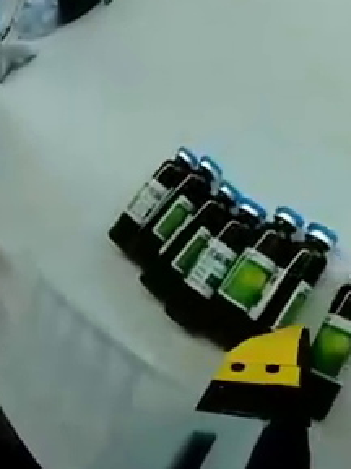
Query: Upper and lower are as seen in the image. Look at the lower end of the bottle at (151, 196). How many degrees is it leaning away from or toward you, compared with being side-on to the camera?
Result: toward by 2 deg
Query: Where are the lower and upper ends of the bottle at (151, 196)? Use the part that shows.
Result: (113, 243) and (190, 151)
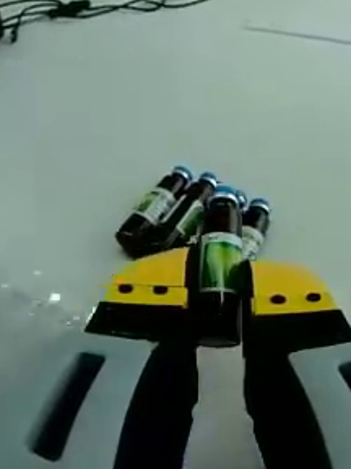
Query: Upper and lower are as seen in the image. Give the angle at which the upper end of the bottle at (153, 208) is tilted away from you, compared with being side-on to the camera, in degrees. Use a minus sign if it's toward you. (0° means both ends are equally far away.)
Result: 29
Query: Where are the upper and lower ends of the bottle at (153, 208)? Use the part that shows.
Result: (185, 167) and (120, 248)
